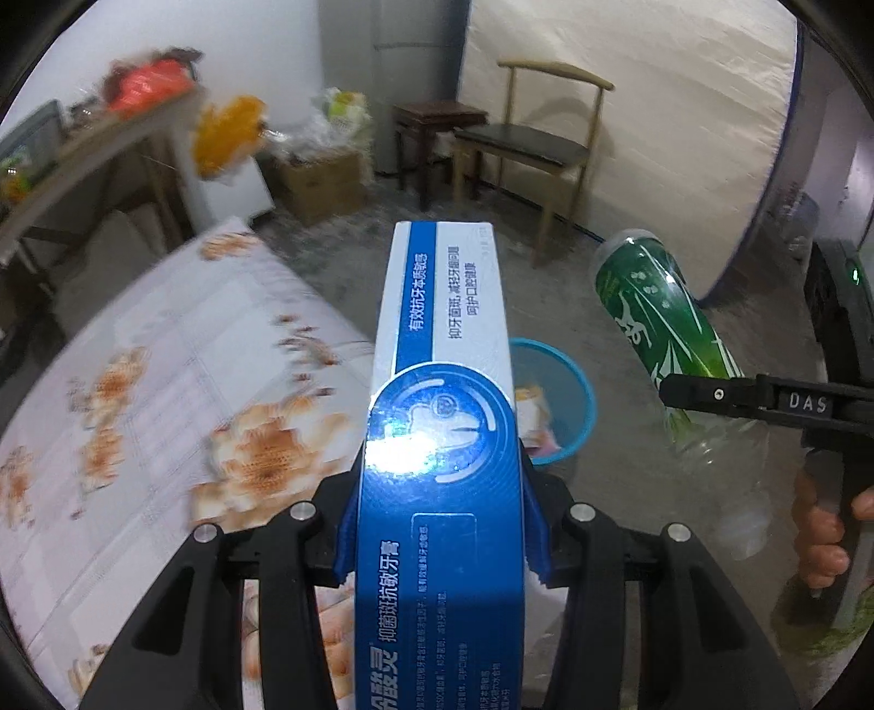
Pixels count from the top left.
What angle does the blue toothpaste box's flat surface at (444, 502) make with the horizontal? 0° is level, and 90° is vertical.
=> 3°
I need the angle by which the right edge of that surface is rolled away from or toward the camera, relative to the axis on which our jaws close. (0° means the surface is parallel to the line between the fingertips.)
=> 2° toward
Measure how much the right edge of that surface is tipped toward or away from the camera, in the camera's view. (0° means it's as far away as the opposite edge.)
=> 0°
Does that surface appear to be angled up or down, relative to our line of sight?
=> Up
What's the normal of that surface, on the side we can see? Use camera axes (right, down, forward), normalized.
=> [-0.01, -0.60, -0.80]
